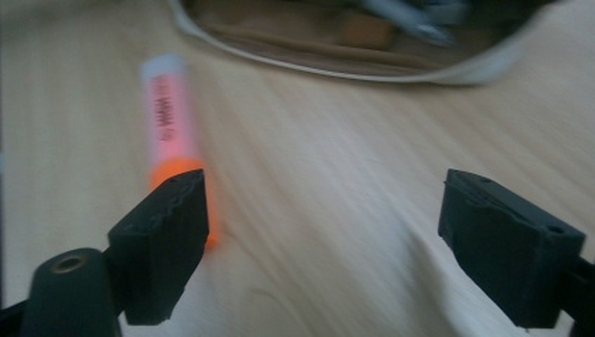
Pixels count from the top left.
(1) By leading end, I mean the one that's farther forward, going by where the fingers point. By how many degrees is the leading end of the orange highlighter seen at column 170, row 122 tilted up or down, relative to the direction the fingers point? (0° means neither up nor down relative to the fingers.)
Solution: 42 degrees up.
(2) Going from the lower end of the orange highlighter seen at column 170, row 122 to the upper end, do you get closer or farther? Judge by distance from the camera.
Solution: Farther.
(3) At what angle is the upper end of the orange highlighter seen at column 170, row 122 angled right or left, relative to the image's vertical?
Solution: 9 degrees left.
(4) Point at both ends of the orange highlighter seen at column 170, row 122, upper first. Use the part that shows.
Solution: column 160, row 54 and column 180, row 185
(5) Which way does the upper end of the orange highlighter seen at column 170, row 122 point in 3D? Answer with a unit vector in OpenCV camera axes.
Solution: x=-0.31, y=-0.82, z=0.47
